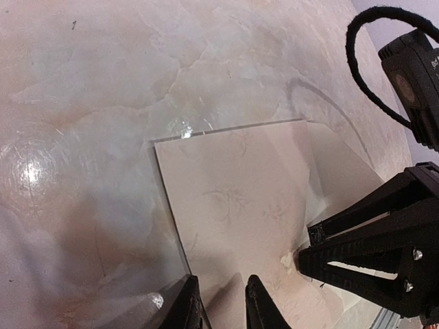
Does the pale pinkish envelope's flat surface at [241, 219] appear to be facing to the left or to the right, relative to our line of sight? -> Right
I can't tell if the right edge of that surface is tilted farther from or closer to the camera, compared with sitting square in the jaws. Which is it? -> Farther
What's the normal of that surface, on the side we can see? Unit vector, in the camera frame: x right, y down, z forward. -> (0.54, -0.18, -0.82)
